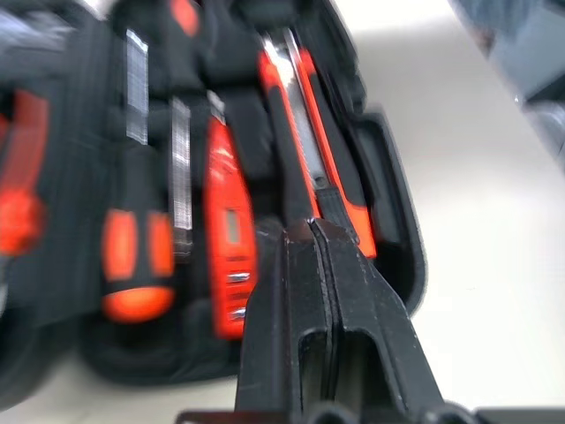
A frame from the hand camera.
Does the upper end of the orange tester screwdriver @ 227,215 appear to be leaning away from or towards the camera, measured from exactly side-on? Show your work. Ends: upper 218,92; lower 237,338
Axis, lower to upper (right, down, forward): (-0.14, -0.86, 0.49)
Result: away
